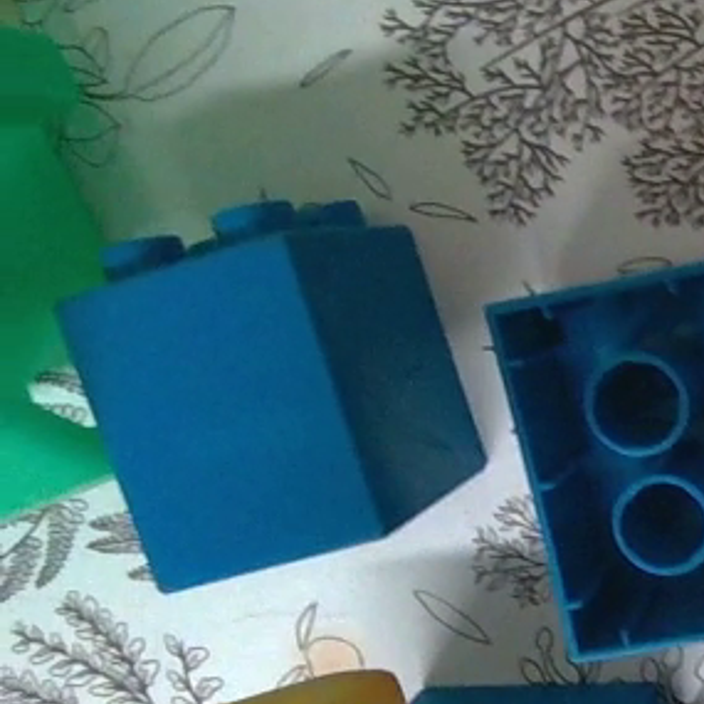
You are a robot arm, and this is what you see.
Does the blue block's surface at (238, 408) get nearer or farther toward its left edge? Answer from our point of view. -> farther
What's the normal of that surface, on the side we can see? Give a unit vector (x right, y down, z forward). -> (-0.48, 0.14, -0.87)
